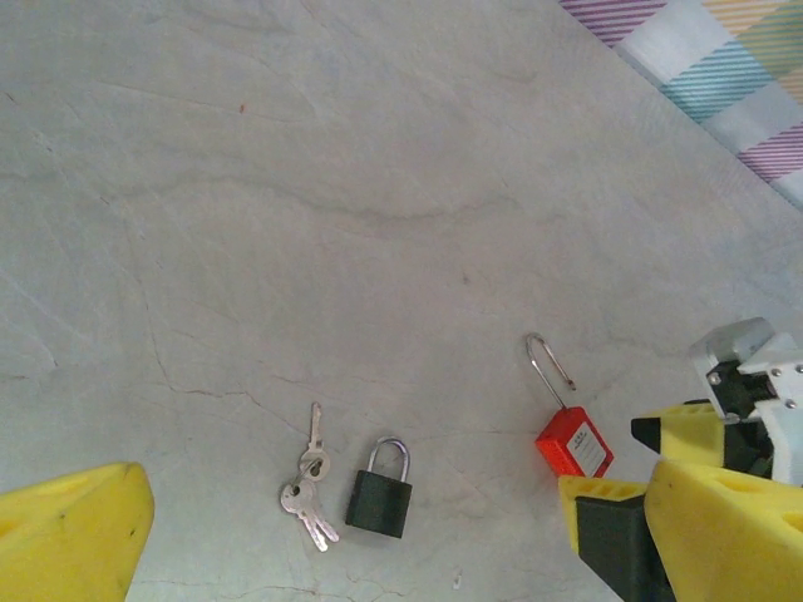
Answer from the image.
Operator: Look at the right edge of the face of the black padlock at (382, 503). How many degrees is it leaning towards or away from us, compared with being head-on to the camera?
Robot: Away by 29 deg.
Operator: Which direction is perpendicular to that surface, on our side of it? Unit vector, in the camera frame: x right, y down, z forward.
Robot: (0.52, -0.24, -0.82)
